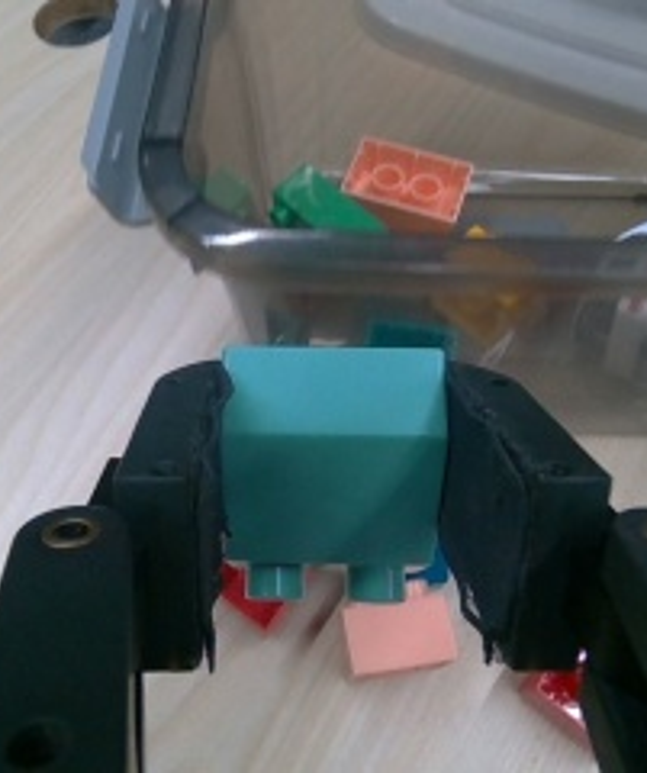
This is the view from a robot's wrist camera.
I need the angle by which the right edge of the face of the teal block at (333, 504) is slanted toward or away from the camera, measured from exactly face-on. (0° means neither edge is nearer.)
2° away from the camera
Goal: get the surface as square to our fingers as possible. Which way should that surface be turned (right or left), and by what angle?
turn it 2° right
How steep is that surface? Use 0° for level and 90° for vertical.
44°
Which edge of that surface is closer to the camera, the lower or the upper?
the upper edge
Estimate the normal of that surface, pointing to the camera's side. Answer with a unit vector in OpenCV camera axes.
x=0.03, y=0.30, z=-0.95
